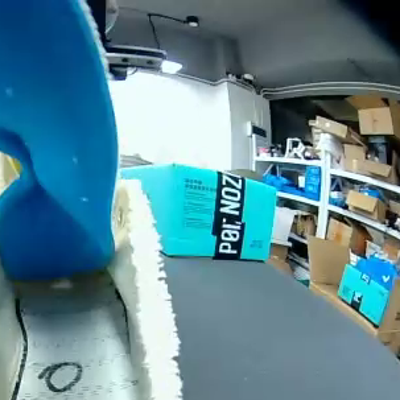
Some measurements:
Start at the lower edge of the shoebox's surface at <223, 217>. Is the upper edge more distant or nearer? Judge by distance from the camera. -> nearer
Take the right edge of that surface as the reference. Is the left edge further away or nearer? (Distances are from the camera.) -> nearer
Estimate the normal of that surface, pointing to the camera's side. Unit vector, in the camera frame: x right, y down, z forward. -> (0.53, 0.09, -0.84)
